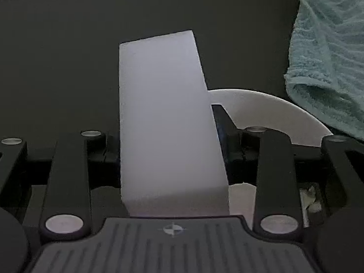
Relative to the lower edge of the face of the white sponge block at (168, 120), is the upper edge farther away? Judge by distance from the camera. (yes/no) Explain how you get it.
Normal (right, down, forward): x=-0.05, y=-0.51, z=-0.86
Result: yes
